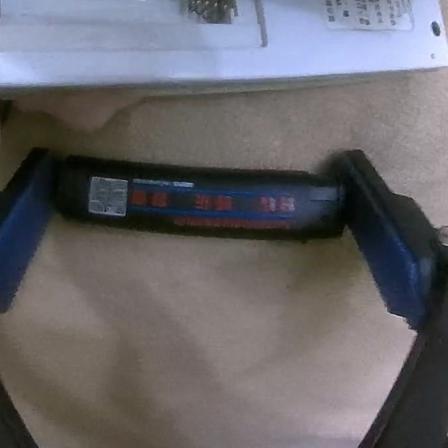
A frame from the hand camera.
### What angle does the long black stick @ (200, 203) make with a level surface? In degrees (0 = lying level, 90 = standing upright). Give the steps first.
Ends: left (50, 184); right (350, 206)
Axis, right to left (right, down, forward): (-1.00, -0.06, -0.06)
Up: (0.01, 0.33, -0.94)
Result: 2 degrees

